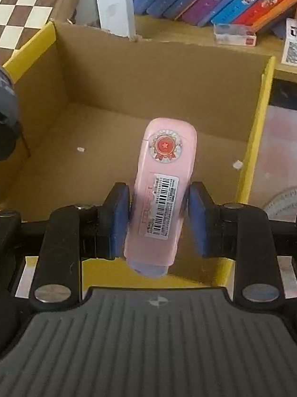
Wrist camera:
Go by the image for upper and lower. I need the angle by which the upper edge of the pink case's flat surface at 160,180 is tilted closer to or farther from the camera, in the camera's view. 4 degrees closer to the camera
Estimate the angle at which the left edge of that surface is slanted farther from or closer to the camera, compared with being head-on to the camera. 3 degrees farther from the camera
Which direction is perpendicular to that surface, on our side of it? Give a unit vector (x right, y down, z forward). (-0.09, 0.12, -0.99)
